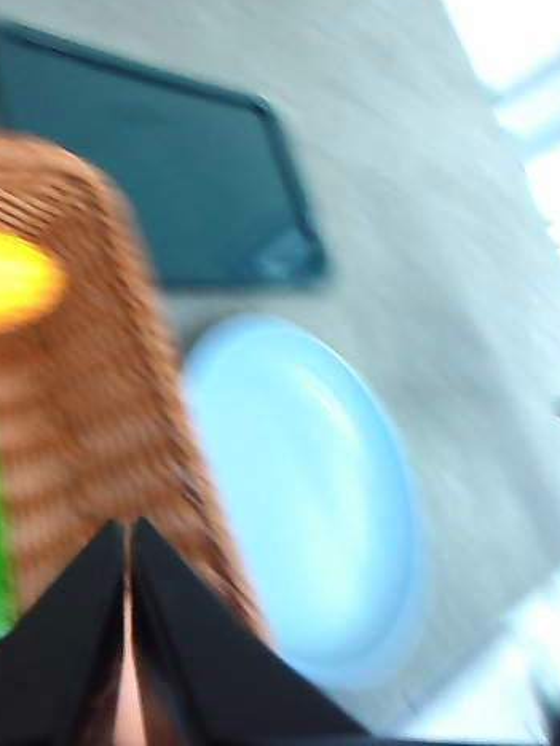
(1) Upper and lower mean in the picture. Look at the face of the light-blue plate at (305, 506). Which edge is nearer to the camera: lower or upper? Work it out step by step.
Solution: Normal (right, down, forward): [0.73, -0.35, -0.59]
Result: Lower
